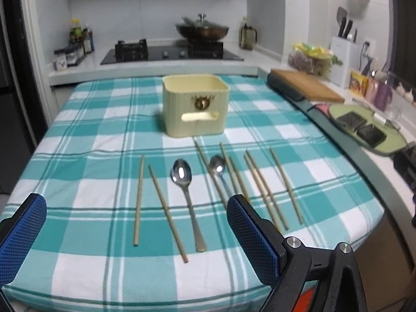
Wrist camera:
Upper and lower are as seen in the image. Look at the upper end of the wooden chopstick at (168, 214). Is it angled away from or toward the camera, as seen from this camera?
Away from the camera

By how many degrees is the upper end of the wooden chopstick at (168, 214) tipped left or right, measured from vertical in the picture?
Left by 21°

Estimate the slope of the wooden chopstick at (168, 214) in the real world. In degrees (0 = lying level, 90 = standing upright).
1°

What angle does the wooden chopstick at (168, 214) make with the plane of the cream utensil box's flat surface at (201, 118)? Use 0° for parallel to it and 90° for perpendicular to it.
80°

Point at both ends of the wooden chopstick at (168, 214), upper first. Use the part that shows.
(149, 165) and (186, 262)

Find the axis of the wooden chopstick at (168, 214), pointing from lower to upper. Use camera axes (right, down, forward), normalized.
x=-0.45, y=-0.58, z=0.68

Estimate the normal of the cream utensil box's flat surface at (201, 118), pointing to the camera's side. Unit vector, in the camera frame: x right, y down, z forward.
x=0.29, y=0.62, z=-0.73

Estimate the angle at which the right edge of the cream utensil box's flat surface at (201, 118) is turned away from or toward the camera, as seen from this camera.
Away from the camera by 19°

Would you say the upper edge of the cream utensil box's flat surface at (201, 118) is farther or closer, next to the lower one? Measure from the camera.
Closer

